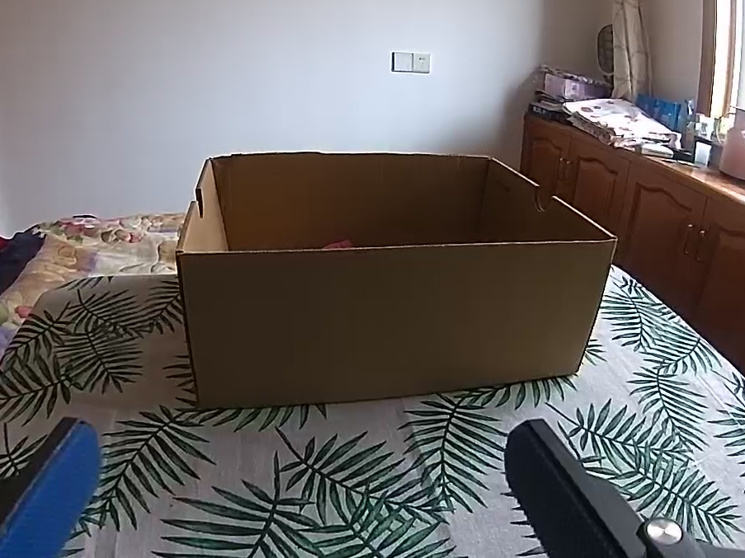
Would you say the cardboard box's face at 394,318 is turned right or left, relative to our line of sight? Right
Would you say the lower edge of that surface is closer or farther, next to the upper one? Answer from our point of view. Farther
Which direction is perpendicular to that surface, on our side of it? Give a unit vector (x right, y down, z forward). (0.22, 0.50, -0.84)
